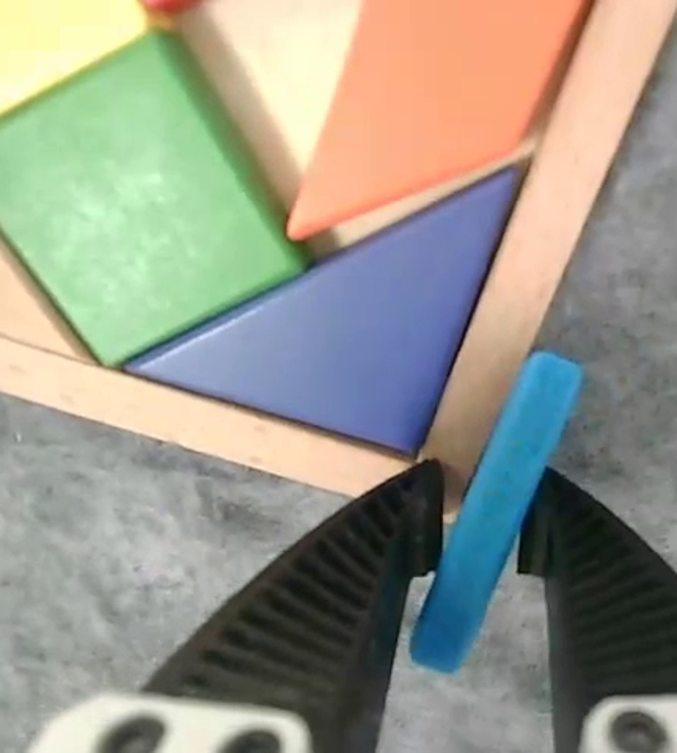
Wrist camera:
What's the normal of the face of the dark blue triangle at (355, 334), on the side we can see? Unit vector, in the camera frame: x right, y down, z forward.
(-0.17, 0.40, -0.90)
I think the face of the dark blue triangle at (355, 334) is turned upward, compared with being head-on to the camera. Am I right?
nope
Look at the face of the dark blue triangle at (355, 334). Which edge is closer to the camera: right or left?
right
